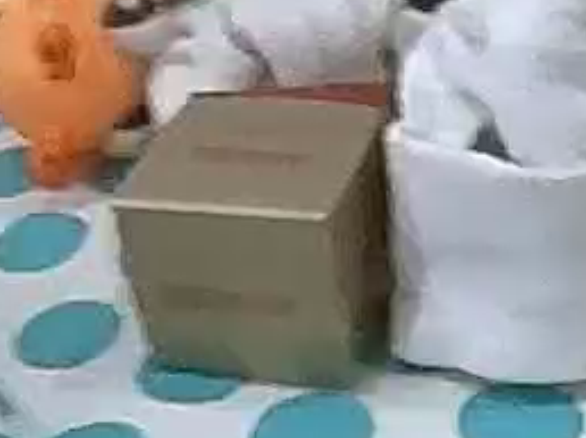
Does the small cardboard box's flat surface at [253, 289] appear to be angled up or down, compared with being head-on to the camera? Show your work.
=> Normal (right, down, forward): (-0.32, 0.55, -0.77)
Result: Down.
